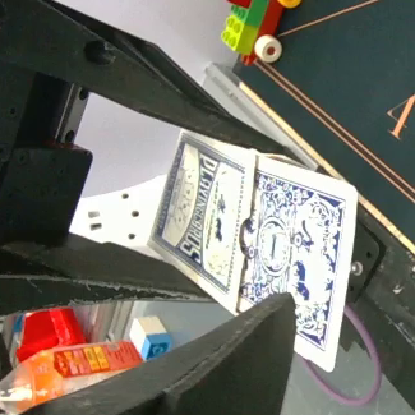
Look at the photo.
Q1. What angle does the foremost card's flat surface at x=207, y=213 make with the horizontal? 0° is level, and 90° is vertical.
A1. 4 degrees.

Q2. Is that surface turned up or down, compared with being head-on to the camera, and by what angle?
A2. Up by 6 degrees.

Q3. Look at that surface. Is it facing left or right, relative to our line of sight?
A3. Left.

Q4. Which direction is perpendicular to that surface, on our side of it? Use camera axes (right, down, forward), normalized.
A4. x=-0.90, y=-0.05, z=-0.43

